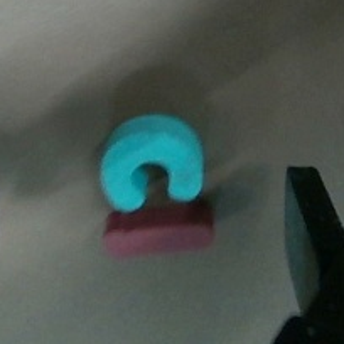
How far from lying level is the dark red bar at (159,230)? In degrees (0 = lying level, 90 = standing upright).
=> 1 deg.
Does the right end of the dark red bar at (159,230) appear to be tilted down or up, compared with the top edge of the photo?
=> Up.
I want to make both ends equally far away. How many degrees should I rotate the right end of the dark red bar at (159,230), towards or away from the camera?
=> Turn it away from the camera by 8 deg.
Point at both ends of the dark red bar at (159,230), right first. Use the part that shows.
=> (215,221) and (103,238)
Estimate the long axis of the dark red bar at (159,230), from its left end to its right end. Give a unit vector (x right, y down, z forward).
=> (0.98, -0.14, -0.11)
